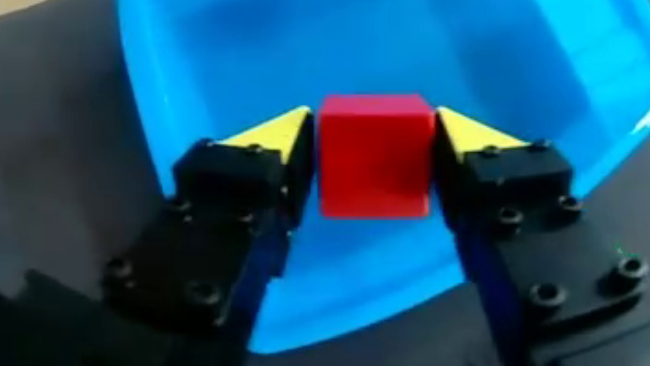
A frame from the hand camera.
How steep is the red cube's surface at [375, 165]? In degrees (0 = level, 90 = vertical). 25 degrees
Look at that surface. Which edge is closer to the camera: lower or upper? upper
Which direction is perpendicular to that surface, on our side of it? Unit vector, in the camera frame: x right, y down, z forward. x=-0.11, y=0.43, z=-0.89
